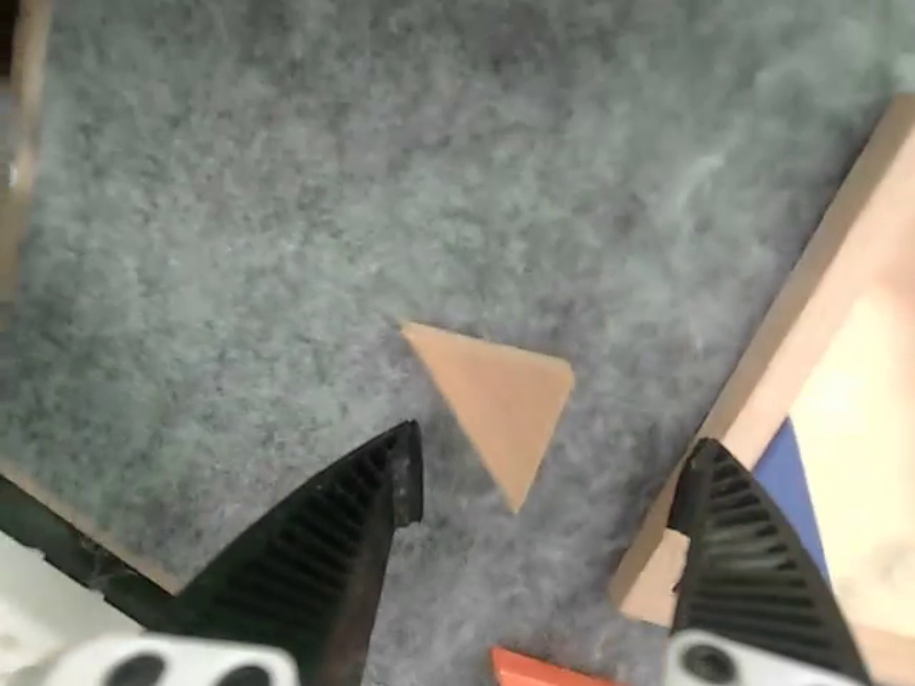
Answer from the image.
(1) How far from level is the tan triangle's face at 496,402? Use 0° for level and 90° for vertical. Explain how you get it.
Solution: Normal (right, down, forward): [0.14, 0.40, -0.90]
Up: [0.13, 0.38, -0.91]
Result: 1 deg
